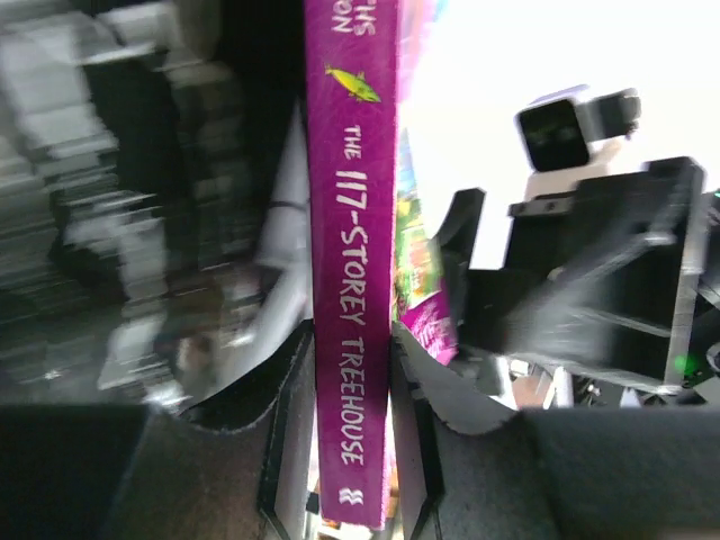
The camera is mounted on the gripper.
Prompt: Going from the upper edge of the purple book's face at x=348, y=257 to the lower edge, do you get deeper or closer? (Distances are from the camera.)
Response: Deeper.

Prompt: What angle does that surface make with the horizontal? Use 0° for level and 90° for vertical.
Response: 81°.

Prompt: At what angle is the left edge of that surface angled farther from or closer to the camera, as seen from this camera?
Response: 6° farther.

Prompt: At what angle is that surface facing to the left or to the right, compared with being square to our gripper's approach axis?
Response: 4° left.

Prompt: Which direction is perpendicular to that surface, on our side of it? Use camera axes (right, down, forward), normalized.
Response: x=-0.07, y=0.33, z=-0.94

